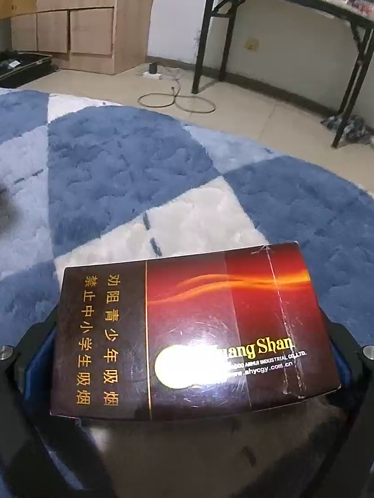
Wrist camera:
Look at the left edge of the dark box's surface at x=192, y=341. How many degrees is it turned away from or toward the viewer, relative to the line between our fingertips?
Away by 3 degrees
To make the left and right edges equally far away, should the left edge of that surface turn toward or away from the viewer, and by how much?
Turn it toward the viewer by 2 degrees
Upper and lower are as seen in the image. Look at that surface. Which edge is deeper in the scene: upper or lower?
Upper
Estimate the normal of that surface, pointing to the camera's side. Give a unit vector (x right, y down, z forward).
[-0.05, -0.58, -0.81]
